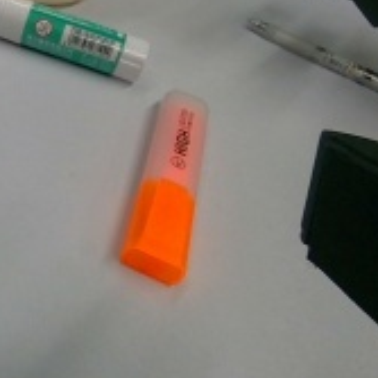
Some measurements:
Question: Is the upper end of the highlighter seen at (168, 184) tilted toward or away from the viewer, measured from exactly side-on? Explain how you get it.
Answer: Ends: upper (185, 92); lower (151, 280)
Axis, lower to upper (right, down, forward): (0.10, -0.66, 0.74)
Result: Away from the viewer

